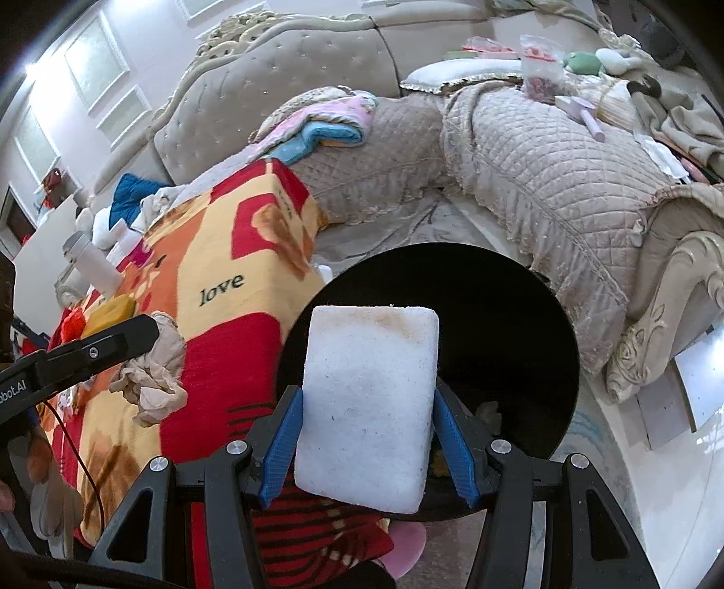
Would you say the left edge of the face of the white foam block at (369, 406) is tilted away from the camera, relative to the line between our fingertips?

Yes.

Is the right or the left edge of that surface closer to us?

The right edge.

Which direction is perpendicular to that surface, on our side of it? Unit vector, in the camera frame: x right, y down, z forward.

[-0.29, -0.36, -0.89]

